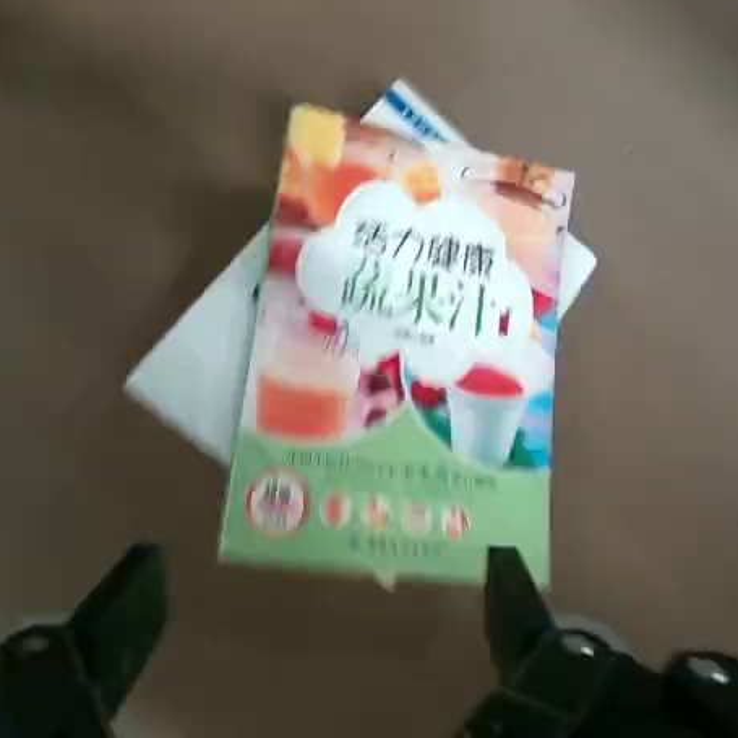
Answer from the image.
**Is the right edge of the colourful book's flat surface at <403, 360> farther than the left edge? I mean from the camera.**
yes

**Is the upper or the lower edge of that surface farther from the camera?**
the upper edge

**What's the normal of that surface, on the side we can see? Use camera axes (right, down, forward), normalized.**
[0.27, -0.16, -0.95]

